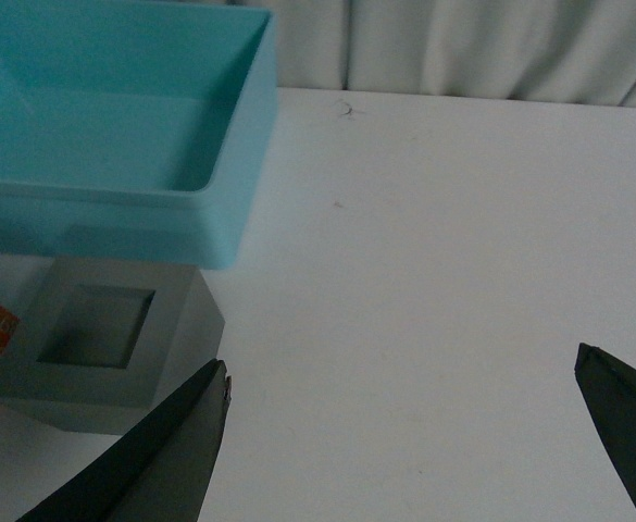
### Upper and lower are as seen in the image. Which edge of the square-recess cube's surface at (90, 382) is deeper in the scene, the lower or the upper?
Upper

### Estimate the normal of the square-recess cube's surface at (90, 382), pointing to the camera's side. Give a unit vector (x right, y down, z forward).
[-0.03, -0.59, -0.81]

